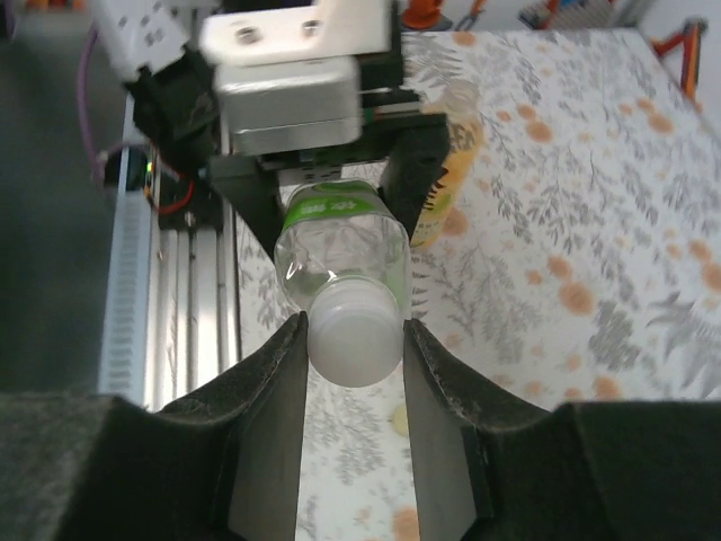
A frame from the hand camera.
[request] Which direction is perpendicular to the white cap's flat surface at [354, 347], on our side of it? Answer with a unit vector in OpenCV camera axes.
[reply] (0.10, 0.36, -0.93)
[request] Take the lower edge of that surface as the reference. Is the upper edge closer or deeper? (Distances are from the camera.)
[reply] closer
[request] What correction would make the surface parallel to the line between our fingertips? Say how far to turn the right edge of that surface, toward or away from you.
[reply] turn it 6° toward me
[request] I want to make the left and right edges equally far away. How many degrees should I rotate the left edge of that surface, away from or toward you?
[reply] turn it 6° away from me
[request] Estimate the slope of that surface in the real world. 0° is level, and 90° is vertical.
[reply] 49°
